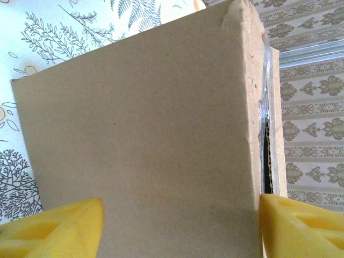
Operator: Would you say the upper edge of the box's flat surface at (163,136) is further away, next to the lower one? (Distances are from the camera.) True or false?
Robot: false
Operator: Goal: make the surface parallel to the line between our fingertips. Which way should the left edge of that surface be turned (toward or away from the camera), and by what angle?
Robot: turn it toward the camera by 28°
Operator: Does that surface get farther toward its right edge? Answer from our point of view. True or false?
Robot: false
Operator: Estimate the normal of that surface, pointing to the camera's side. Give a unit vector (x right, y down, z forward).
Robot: x=-0.49, y=0.15, z=-0.86
